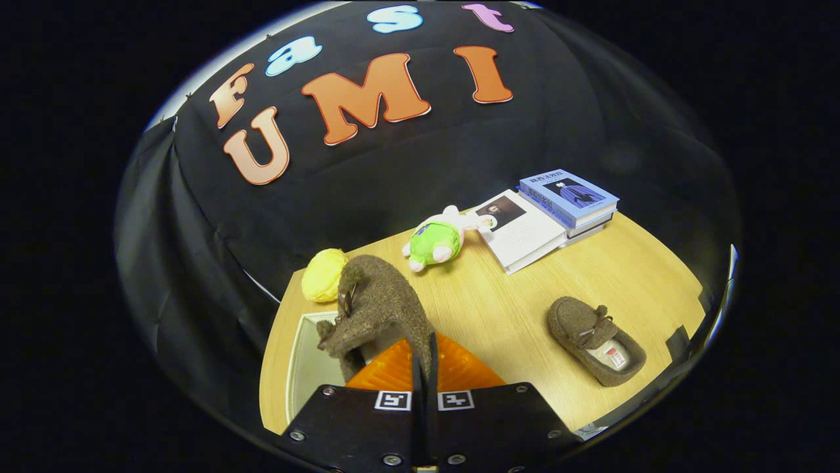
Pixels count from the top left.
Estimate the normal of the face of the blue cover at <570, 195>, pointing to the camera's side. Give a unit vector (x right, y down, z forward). [-0.35, -0.75, -0.56]
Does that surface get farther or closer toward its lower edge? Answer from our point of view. Closer.
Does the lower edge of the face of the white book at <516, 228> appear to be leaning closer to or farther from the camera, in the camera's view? Closer to the camera.
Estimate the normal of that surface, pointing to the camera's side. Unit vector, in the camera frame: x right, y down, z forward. [-0.53, -0.66, -0.53]
